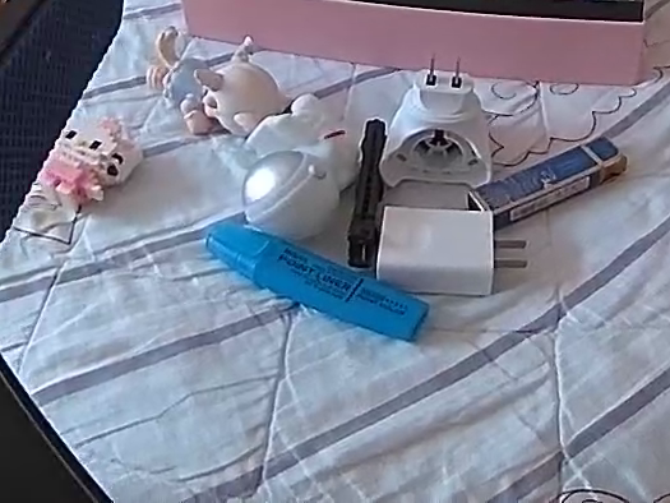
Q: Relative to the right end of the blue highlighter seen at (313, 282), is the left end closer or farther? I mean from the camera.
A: Farther.
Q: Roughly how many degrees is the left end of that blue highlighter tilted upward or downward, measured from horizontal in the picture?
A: 24 degrees upward.
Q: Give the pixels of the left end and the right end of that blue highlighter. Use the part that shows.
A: (207, 229) and (424, 327)
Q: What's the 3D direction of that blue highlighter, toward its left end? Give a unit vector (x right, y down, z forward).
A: (-0.86, -0.39, 0.32)
